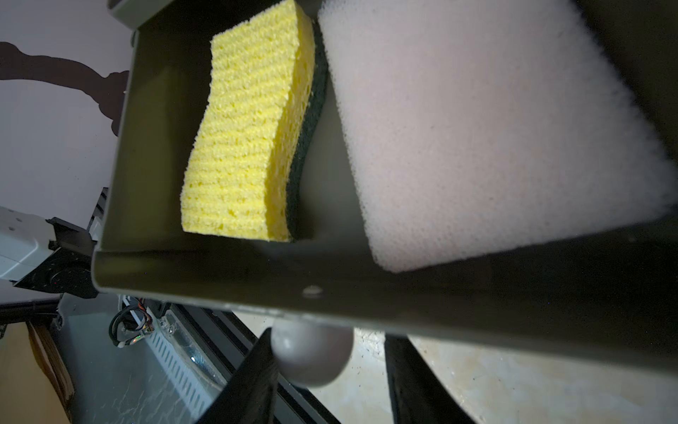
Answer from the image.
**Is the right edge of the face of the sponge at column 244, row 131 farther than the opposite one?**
no

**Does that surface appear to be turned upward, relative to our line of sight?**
yes

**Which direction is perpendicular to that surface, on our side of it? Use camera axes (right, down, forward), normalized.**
x=-0.40, y=-0.08, z=-0.91

